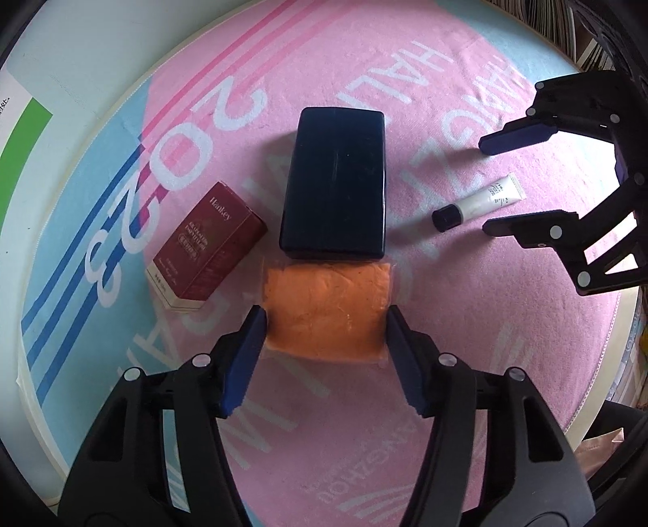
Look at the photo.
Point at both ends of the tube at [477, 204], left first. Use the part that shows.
[433, 225] and [520, 184]

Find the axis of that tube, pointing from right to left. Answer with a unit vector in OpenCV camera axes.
[-0.92, 0.39, -0.09]

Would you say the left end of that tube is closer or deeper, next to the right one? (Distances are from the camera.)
closer

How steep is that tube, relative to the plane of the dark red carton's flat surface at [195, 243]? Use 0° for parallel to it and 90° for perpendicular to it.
4 degrees

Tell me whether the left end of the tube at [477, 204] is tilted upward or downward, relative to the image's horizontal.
downward

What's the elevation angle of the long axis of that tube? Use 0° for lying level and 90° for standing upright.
6 degrees

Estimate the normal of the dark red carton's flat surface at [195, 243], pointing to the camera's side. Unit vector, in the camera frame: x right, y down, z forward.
[-0.05, -0.15, -0.99]

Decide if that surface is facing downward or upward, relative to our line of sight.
upward

